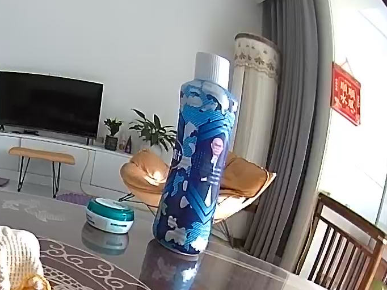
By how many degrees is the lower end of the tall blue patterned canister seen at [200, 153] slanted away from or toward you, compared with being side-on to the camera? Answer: away by 2°
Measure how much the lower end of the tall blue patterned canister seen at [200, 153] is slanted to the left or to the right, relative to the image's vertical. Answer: left by 12°
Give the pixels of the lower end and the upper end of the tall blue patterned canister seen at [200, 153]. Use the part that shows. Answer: [174, 251] and [216, 55]
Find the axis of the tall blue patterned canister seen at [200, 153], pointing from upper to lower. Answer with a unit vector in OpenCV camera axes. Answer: x=-0.27, y=0.96, z=0.01
